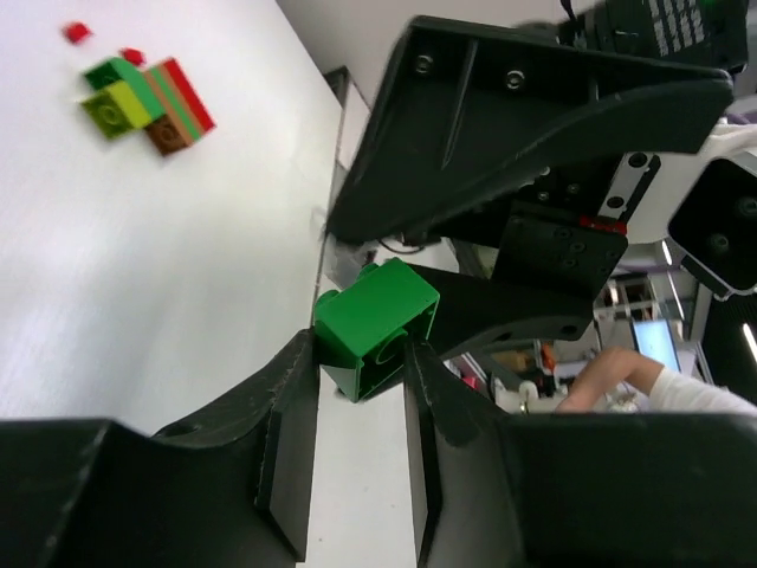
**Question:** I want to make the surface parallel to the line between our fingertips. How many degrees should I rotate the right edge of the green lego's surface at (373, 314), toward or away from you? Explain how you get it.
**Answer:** Normal (right, down, forward): x=0.04, y=-0.53, z=-0.85
Line between the fingertips: x=1.00, y=-0.01, z=-0.01
Result: turn it toward me by 3 degrees

